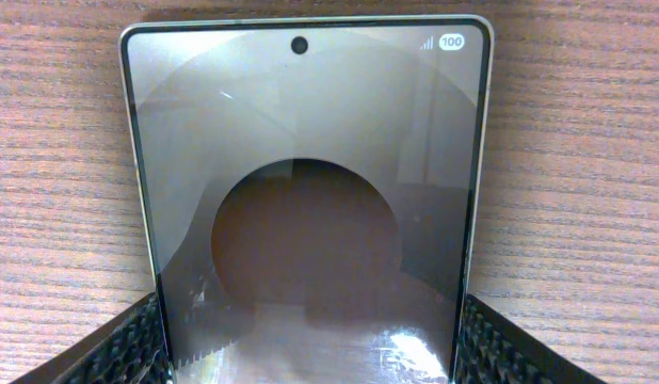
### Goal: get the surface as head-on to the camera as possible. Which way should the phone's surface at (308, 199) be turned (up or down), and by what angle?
turn it up by 16 degrees

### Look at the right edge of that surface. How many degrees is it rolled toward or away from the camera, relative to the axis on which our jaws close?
toward by 1 degree

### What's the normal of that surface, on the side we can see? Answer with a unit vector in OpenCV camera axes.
x=0.01, y=0.26, z=-0.97

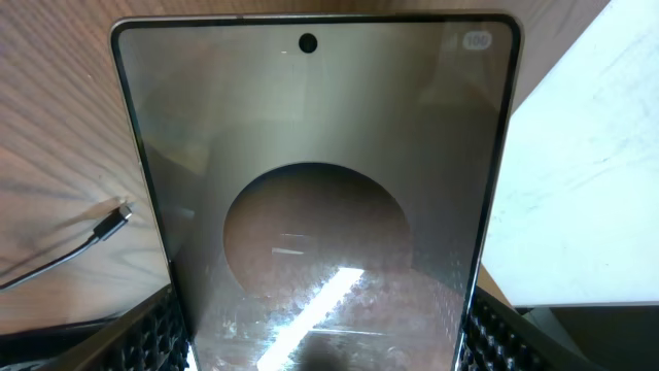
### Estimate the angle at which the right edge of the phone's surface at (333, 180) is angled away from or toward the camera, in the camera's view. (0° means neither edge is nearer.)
toward by 3 degrees

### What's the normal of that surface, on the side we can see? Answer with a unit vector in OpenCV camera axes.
x=-0.06, y=0.35, z=-0.93

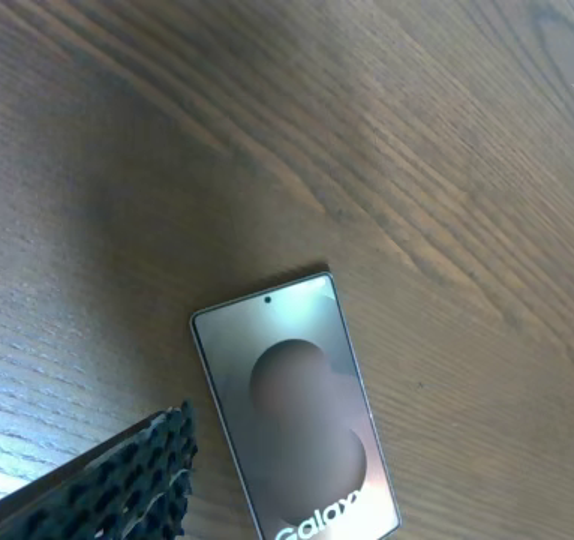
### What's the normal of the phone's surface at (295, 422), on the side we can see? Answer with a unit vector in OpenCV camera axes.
x=0.35, y=-0.04, z=-0.94

